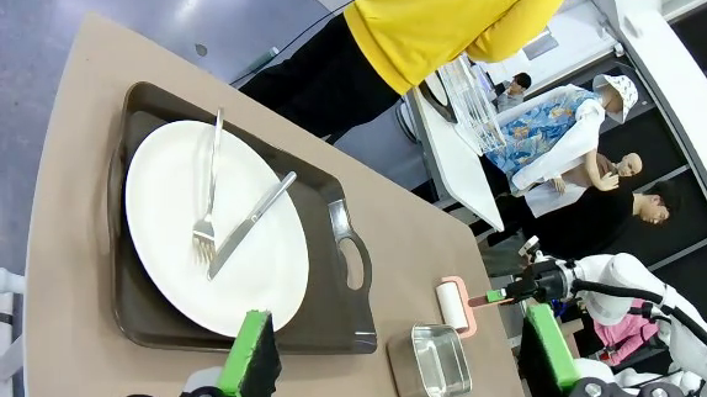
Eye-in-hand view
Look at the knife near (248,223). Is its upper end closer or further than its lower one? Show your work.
Ends: upper (293,172); lower (205,275)
Axis, lower to upper (right, down, forward): (0.33, -0.53, 0.78)
Result: further

